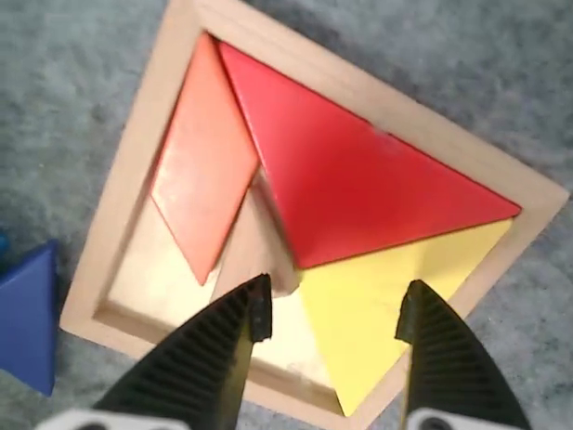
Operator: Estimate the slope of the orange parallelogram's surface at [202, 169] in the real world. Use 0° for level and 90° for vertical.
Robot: 2 deg.
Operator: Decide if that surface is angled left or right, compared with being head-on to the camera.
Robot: Left.
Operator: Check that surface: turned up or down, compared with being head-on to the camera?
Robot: Down.
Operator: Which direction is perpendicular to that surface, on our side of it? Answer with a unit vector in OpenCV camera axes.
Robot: [-0.09, 0.40, -0.91]
